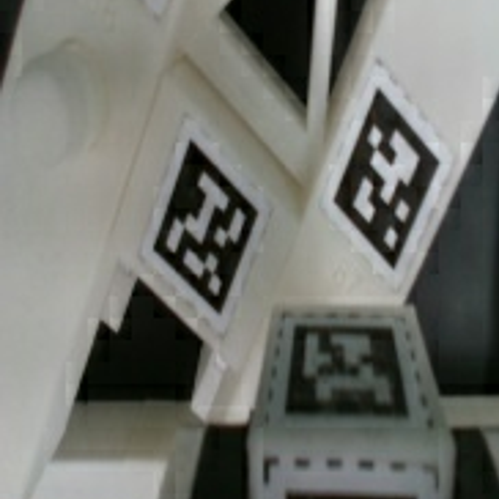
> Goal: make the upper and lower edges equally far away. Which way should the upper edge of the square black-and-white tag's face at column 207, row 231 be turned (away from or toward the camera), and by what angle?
turn it away from the camera by 20°
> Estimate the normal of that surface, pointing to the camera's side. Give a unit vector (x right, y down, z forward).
x=-0.11, y=0.35, z=-0.93
